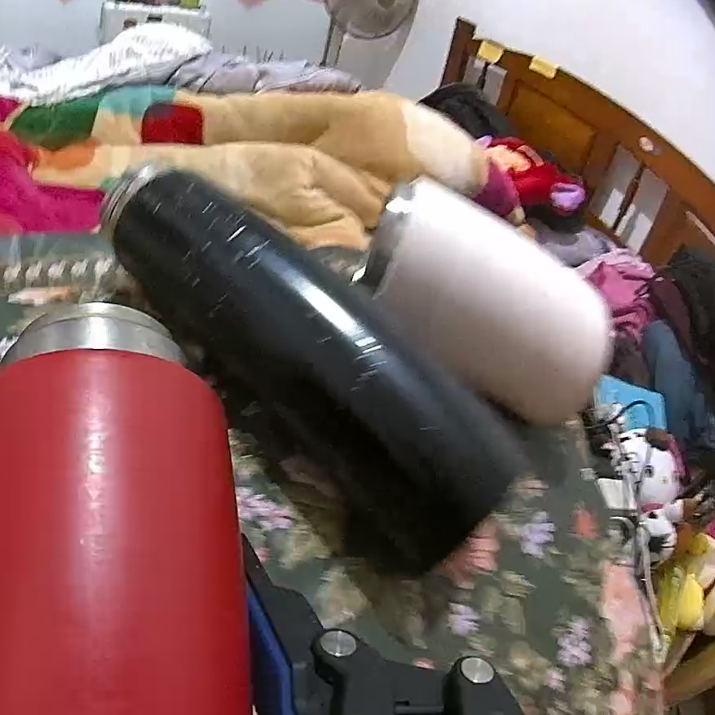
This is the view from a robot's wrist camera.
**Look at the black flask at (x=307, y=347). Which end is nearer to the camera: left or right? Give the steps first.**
Ends: right (x=472, y=532); left (x=116, y=186)
Axis, left to right (right, down, forward): [0.71, 0.66, -0.22]
Result: Right.

